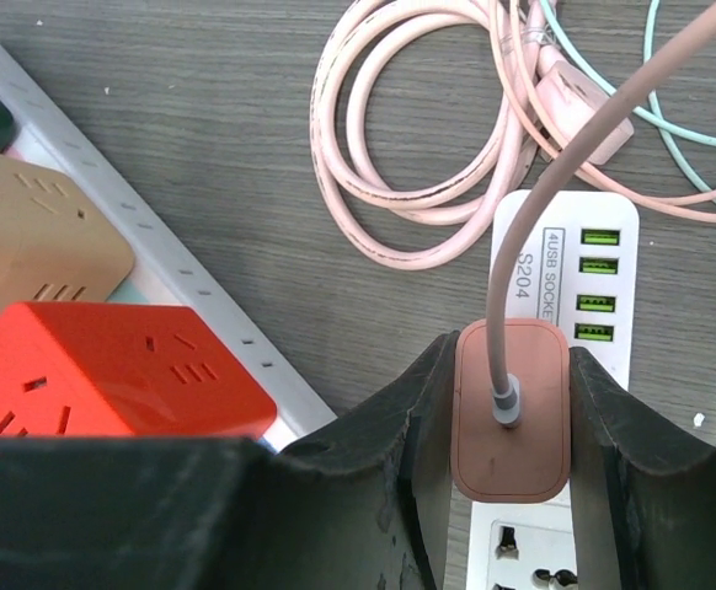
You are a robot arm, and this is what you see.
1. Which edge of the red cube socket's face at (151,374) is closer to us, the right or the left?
left
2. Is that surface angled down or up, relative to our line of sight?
up
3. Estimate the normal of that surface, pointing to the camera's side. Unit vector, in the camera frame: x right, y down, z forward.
[0.62, -0.73, -0.29]
